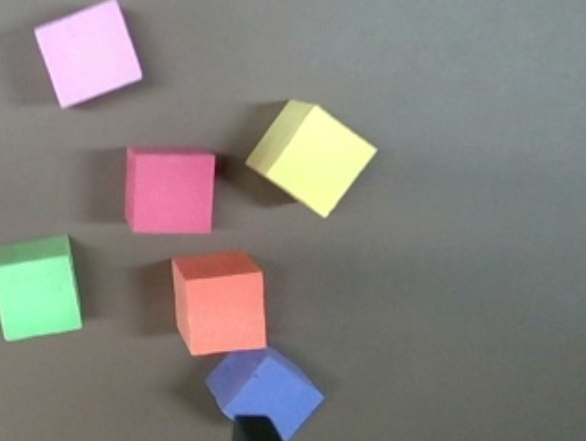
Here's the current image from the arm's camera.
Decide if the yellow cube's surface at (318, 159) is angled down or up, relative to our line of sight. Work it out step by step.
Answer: Normal (right, down, forward): x=0.30, y=0.21, z=-0.93
Result: down
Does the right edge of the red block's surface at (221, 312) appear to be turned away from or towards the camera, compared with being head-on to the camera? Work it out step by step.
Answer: Normal (right, down, forward): x=0.32, y=0.22, z=-0.92
Result: away from the camera
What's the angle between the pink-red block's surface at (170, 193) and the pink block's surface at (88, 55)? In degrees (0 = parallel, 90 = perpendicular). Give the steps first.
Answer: Normal (right, down, forward): x=0.32, y=0.21, z=-0.92
Other normal: x=0.32, y=0.21, z=-0.92
Result: 0°
